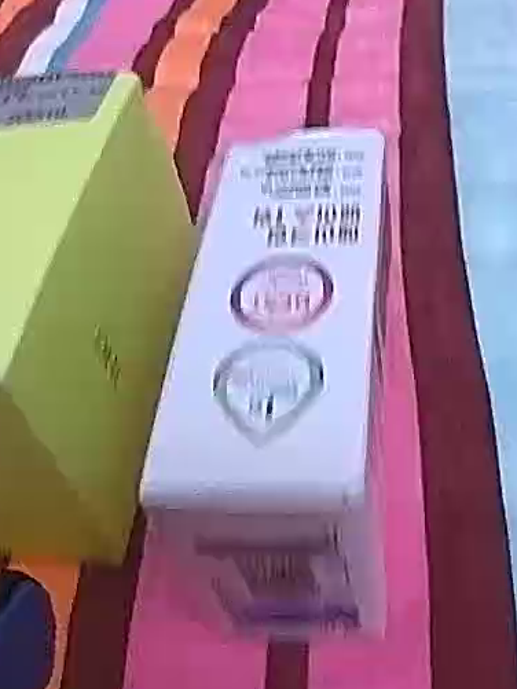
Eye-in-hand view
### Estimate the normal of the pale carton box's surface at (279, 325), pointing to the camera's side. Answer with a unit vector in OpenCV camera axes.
[-0.18, -0.66, -0.73]

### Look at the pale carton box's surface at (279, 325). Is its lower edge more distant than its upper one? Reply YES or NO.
NO

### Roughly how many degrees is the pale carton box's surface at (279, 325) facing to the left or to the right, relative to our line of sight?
12 degrees left.

